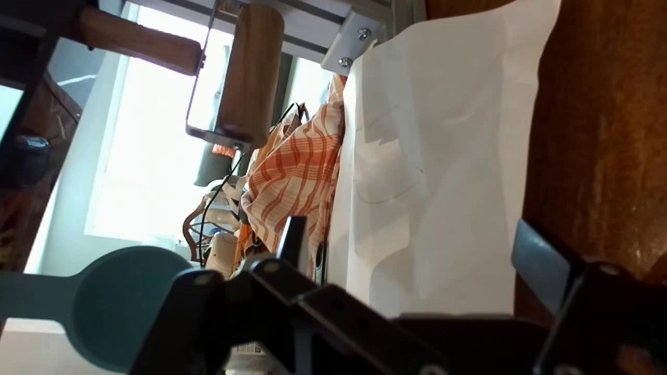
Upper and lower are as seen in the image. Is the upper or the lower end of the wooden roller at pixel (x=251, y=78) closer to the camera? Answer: lower
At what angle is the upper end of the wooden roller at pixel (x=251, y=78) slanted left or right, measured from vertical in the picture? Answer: right by 8°
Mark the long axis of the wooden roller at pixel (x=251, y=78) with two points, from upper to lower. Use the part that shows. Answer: (x=261, y=4) and (x=241, y=147)
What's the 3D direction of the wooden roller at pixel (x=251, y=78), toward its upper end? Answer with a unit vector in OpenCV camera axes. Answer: [0.05, -0.94, 0.33]
